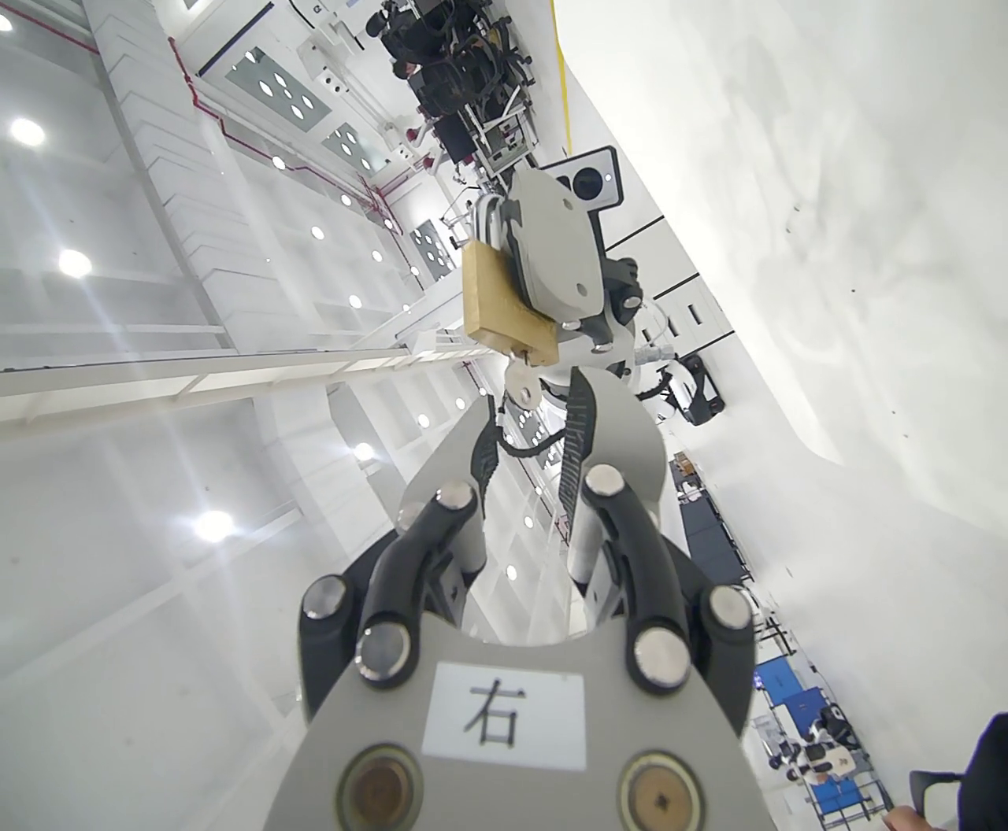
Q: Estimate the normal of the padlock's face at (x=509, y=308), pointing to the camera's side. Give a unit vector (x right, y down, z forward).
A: (0.71, -0.16, -0.69)
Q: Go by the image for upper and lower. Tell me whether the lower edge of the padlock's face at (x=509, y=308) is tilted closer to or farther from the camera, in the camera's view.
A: Closer.
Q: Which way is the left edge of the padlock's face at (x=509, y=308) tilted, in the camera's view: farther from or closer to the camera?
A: Closer.
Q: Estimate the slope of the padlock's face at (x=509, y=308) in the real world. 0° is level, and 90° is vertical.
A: 31 degrees.
